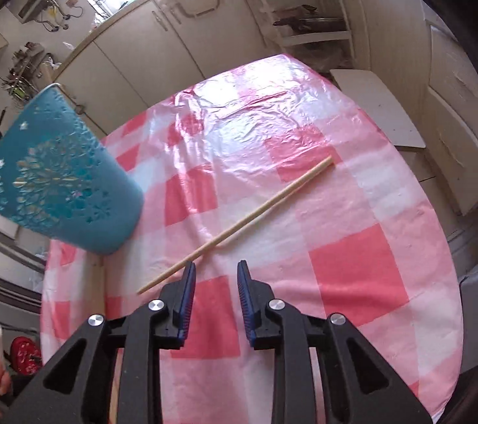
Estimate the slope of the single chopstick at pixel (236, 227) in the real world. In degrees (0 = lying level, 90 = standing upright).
0 degrees
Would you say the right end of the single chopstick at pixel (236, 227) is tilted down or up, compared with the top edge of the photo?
Up
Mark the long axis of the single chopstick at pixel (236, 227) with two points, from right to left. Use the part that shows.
(332, 158) and (136, 293)
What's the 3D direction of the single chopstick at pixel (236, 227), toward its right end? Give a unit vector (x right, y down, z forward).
x=0.82, y=-0.57, z=0.00
